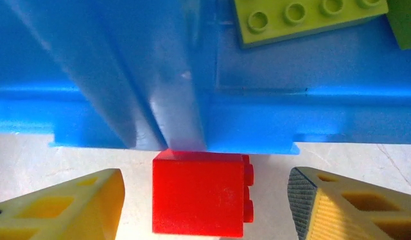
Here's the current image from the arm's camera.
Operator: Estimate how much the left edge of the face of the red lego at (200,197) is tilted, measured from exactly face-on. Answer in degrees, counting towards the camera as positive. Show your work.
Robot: Normal (right, down, forward): (-0.08, 0.10, -0.99)
Result: -6
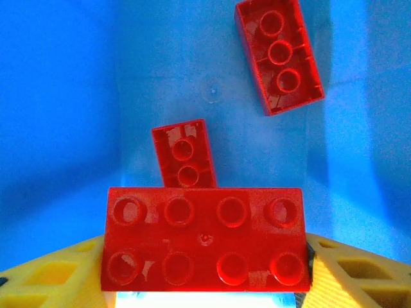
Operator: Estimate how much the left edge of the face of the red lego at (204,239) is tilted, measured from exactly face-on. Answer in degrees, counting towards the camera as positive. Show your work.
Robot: Normal (right, down, forward): (0.02, -0.22, -0.98)
Result: 1
